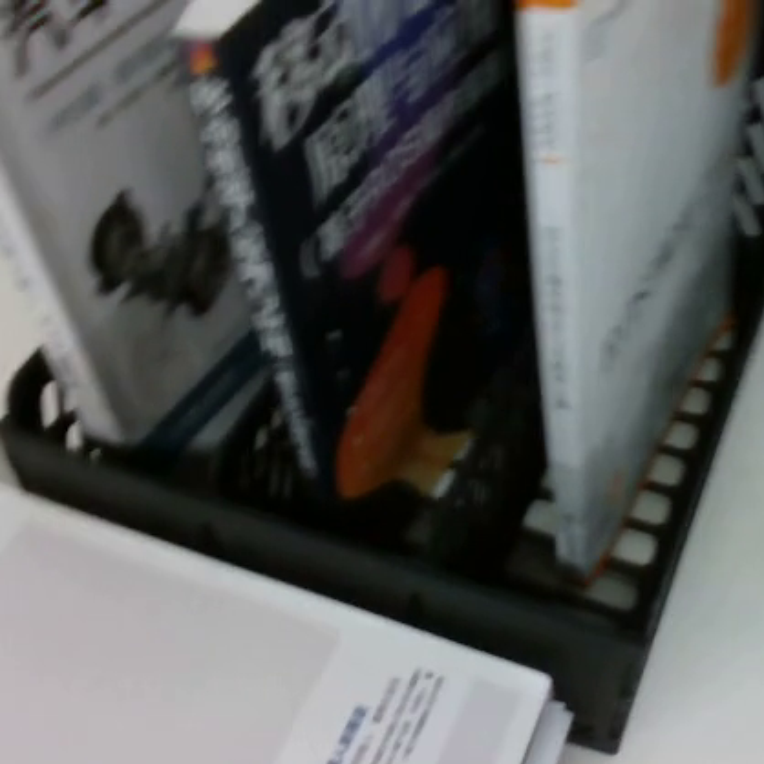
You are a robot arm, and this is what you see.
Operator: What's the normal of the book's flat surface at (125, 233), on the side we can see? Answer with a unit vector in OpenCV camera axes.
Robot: (0.86, 0.28, -0.43)
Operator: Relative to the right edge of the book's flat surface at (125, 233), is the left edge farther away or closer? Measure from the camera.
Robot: Closer.
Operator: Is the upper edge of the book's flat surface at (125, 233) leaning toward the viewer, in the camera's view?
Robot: Yes.
